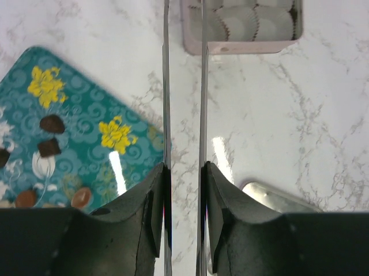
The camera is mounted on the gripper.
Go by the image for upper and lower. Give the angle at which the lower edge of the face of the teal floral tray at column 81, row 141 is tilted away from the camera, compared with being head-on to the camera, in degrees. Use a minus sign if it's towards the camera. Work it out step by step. Normal (right, down, forward): x=0.13, y=0.07, z=-0.99
Result: 5
